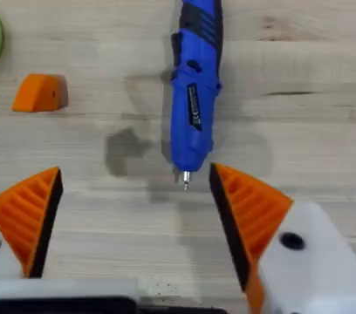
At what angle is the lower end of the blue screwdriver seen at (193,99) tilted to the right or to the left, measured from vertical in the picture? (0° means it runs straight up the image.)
5° left.
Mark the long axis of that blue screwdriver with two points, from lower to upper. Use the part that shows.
(185,189) and (203,0)
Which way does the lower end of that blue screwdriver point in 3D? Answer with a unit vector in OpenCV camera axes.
[-0.09, 0.99, 0.12]
